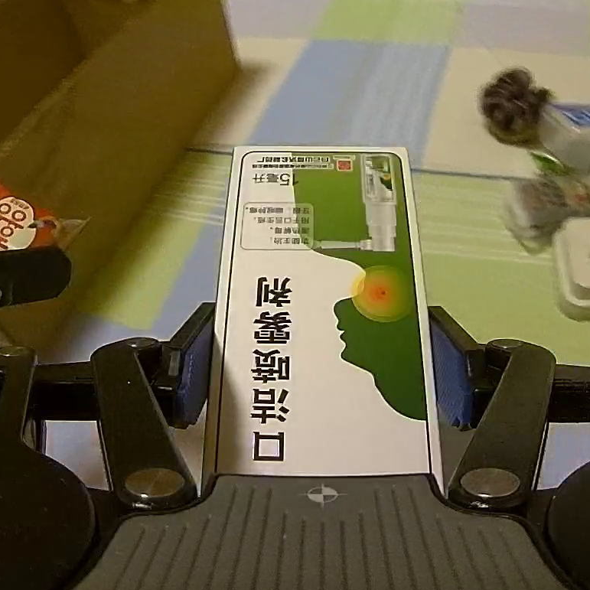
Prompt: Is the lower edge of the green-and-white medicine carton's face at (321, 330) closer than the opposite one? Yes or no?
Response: Yes.

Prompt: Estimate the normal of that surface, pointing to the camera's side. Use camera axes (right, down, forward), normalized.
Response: x=-0.02, y=-0.47, z=-0.88

